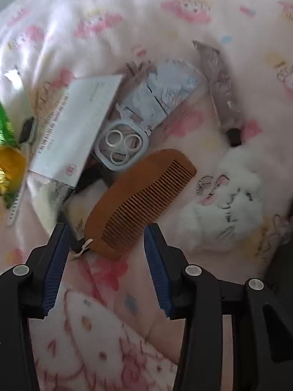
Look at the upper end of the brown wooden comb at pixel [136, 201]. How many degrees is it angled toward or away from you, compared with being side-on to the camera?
Away by 12°.
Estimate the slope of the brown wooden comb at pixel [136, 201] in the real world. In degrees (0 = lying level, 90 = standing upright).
8°.
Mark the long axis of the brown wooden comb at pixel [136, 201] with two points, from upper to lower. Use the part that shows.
[180, 151] and [90, 249]
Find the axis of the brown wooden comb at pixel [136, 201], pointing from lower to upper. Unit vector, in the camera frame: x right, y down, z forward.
(0.65, -0.72, 0.25)
